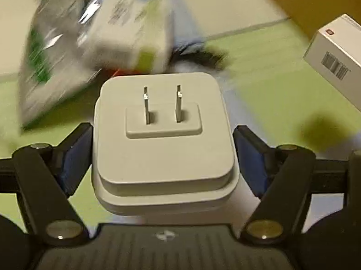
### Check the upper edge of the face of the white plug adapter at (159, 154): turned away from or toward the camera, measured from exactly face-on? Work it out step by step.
Normal (right, down, forward): x=0.00, y=-0.56, z=-0.83
Result: Away.

